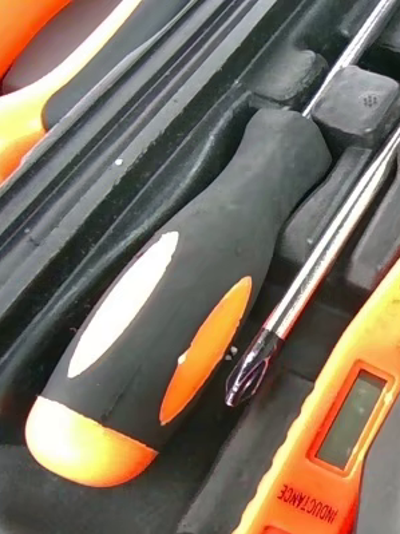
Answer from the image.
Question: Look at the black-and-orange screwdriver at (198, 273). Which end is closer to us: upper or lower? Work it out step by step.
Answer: Ends: upper (325, 94); lower (58, 474)
Axis, lower to upper (right, down, forward): x=0.52, y=-0.78, z=0.33
Result: The lower end

